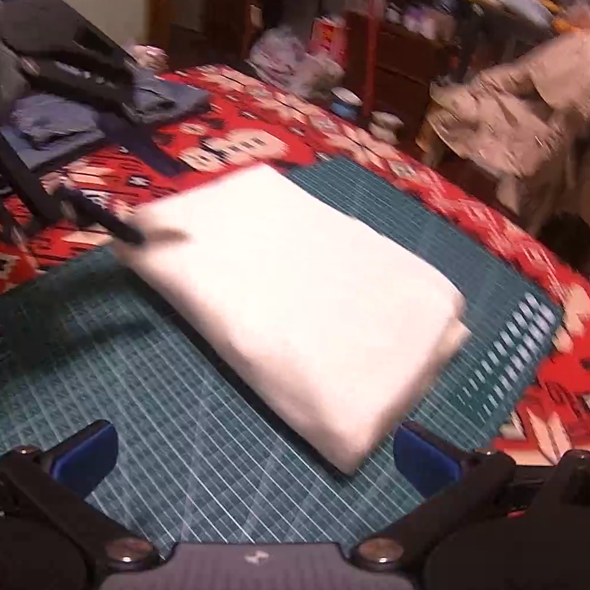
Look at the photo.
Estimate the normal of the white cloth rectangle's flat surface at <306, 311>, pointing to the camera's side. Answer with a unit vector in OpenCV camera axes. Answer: x=0.12, y=-0.64, z=-0.76
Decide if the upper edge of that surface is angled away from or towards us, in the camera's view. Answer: away from us
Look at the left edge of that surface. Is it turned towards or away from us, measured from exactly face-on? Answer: towards us
